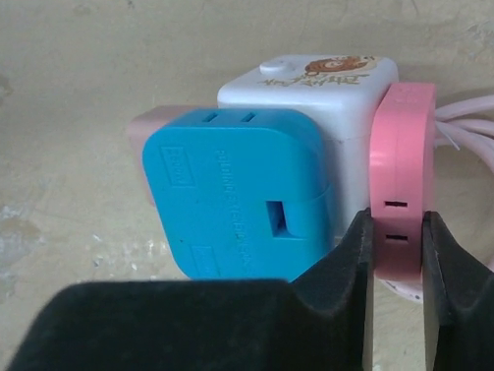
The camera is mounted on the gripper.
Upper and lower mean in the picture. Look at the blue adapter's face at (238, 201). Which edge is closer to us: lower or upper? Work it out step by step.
Normal (right, down, forward): x=-0.36, y=0.45, z=-0.82
Result: upper
